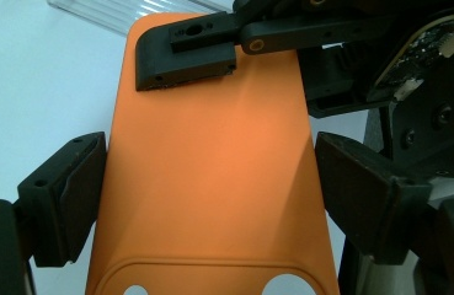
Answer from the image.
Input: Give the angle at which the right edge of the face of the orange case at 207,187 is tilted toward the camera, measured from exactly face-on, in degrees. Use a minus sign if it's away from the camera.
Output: -5
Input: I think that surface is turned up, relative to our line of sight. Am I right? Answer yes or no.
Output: yes
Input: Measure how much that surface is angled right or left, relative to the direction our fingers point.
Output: right by 3 deg
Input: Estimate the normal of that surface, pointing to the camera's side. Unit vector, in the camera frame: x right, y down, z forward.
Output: x=0.15, y=-0.36, z=-0.92
